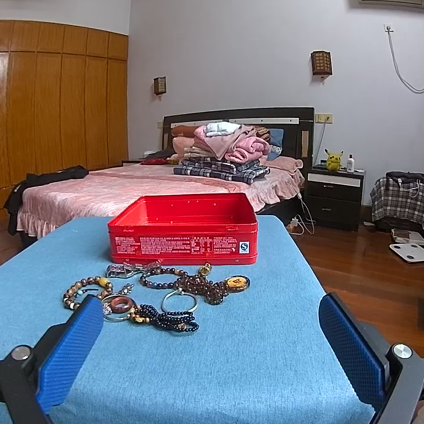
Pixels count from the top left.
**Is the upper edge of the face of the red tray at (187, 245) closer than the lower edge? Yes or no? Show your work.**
Normal (right, down, forward): (-0.03, 0.26, -0.97)
Result: Yes.

